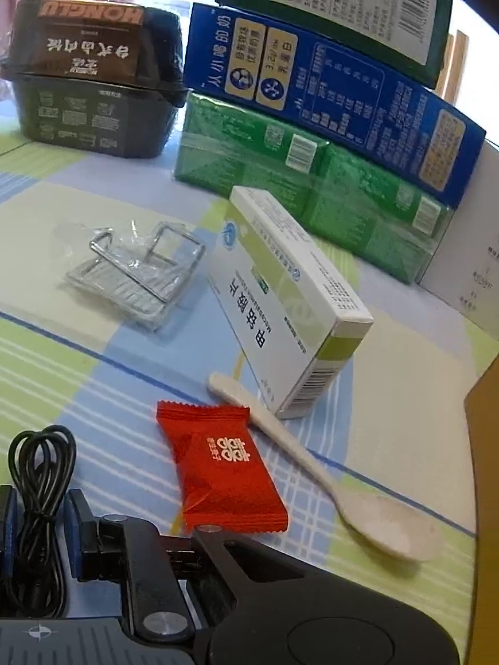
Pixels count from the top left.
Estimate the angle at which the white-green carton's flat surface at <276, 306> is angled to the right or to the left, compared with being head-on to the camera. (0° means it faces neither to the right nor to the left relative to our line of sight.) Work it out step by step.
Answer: Normal (right, down, forward): (-0.85, -0.03, -0.53)
Result: left by 55 degrees
